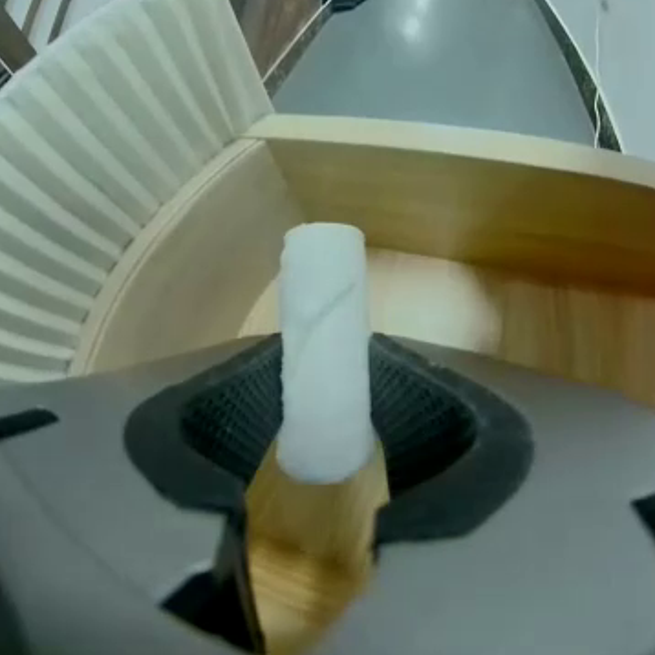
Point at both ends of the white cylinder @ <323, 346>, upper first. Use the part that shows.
<323, 224> and <325, 482>
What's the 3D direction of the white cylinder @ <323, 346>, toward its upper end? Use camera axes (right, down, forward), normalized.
(-0.01, -1.00, -0.09)
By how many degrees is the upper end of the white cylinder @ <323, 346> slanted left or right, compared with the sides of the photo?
1 degree left
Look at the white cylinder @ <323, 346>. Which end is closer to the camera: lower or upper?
upper
